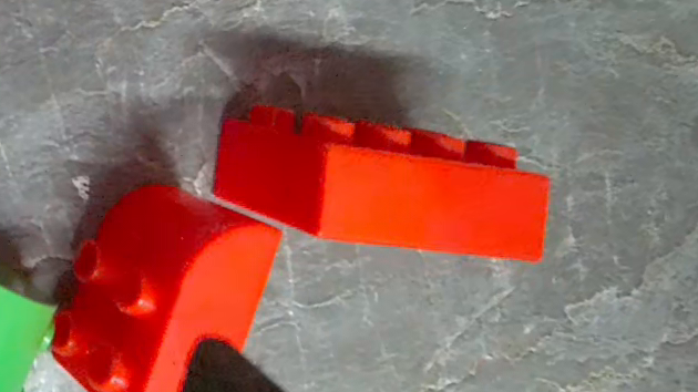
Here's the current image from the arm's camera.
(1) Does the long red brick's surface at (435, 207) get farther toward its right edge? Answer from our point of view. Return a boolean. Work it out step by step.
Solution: Normal (right, down, forward): (0.71, 0.23, -0.66)
Result: True
